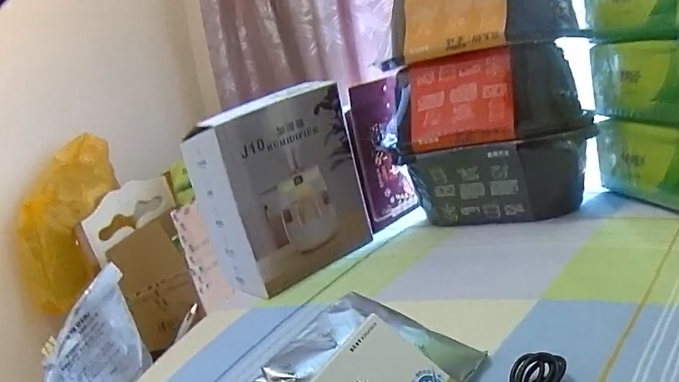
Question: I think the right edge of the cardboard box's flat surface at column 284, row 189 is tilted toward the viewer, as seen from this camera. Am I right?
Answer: No.

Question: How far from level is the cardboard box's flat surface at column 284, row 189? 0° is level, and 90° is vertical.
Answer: 89°.

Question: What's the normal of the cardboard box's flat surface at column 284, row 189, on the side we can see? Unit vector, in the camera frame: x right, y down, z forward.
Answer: [0.49, 0.01, -0.87]

